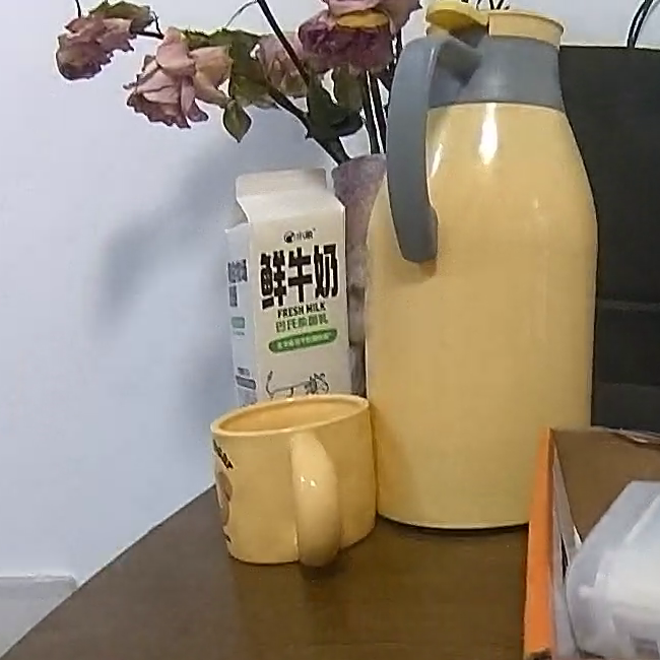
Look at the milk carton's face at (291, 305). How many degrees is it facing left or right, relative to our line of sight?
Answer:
17 degrees right.
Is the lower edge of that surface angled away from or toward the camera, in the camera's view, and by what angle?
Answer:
0 degrees.
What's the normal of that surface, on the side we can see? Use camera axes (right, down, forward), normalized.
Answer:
[0.35, 0.03, -0.94]
